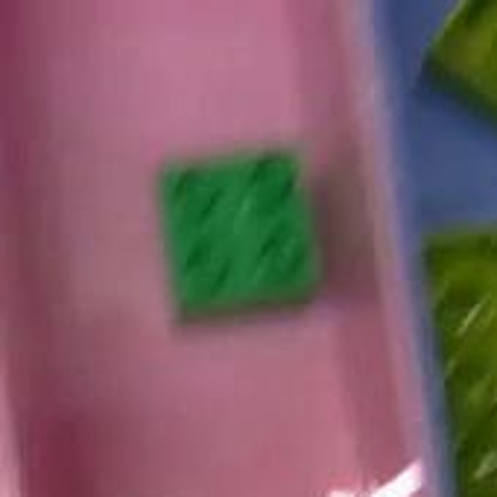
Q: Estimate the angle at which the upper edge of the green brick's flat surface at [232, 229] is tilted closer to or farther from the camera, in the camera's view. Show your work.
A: Normal (right, down, forward): x=-0.02, y=-0.24, z=-0.97
Result: farther by 15°
